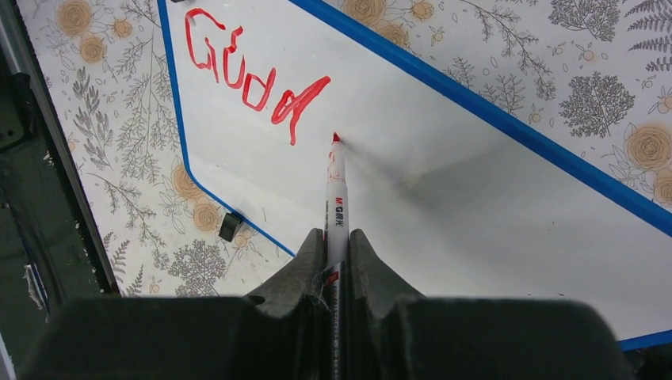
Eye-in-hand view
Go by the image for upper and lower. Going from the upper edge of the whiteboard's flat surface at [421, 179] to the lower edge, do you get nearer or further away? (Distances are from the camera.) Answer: Further away
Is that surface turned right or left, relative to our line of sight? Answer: Left
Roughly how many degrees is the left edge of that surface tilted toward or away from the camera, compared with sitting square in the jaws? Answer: 31° away from the camera
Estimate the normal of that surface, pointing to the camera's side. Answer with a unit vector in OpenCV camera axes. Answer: x=-0.52, y=0.58, z=-0.62
